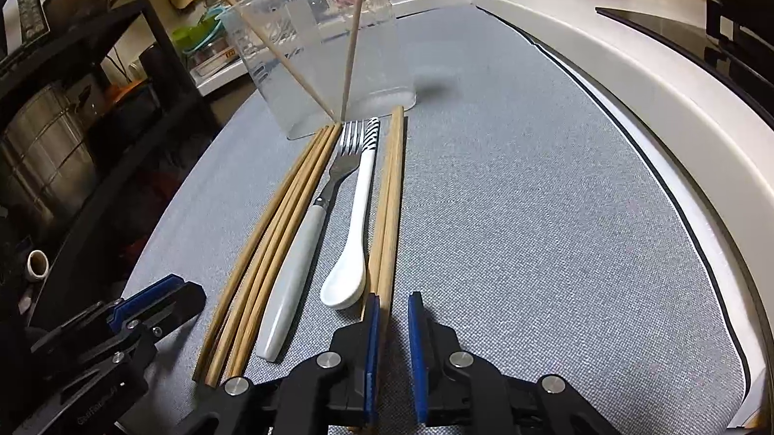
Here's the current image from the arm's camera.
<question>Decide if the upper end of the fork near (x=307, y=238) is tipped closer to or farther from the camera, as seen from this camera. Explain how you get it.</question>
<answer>Ends: upper (x=361, y=121); lower (x=261, y=358)
Axis, lower to upper (right, down, forward): x=0.16, y=-0.70, z=0.69
Result: farther</answer>
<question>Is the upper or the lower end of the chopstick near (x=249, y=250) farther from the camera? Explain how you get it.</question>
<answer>Ends: lower (x=194, y=380); upper (x=321, y=127)
Axis, upper to lower (right, down, forward): x=-0.19, y=0.74, z=-0.64
Result: upper</answer>
